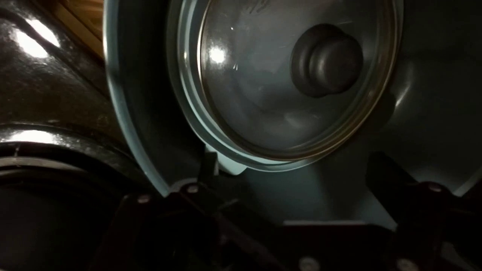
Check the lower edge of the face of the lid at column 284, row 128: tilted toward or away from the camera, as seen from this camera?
away

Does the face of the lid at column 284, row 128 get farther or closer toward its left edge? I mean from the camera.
closer

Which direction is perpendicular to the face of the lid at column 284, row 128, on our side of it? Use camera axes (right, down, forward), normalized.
(0.29, 0.43, -0.86)

